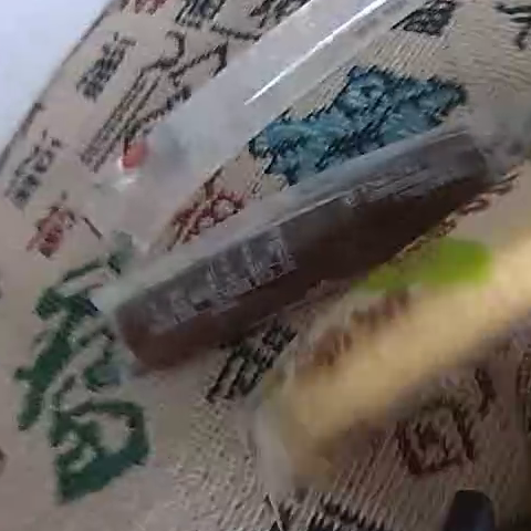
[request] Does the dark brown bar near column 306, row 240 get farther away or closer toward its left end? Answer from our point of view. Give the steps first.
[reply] Ends: left column 123, row 346; right column 496, row 146
Axis, right to left (right, down, forward): [-0.86, 0.45, 0.24]
Result: Farther away.
